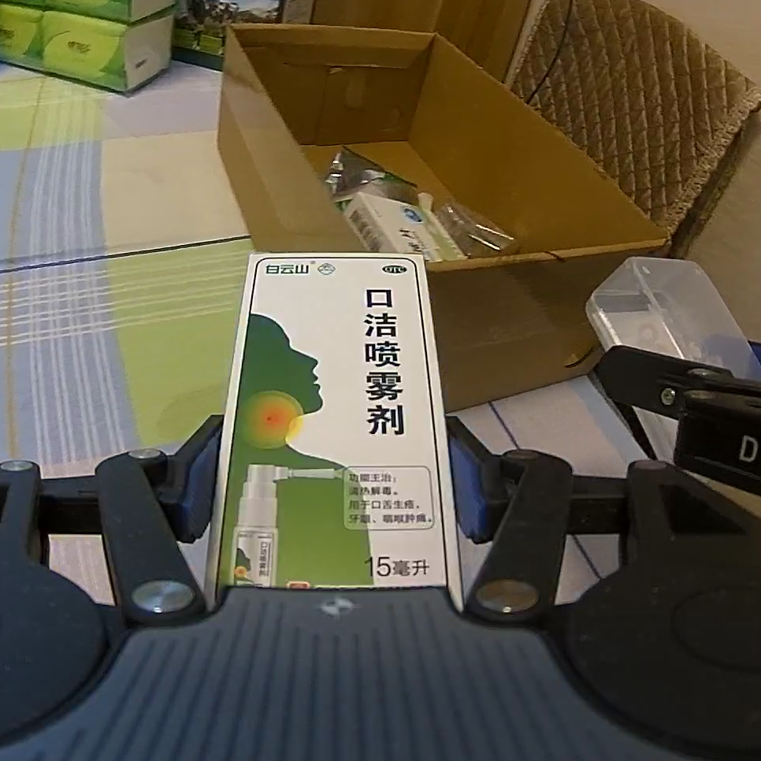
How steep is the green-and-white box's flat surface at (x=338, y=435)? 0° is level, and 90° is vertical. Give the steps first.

Normal (right, down, forward): (0.05, -0.59, -0.81)
Up: (0.24, -0.61, -0.76)
Result: 11°

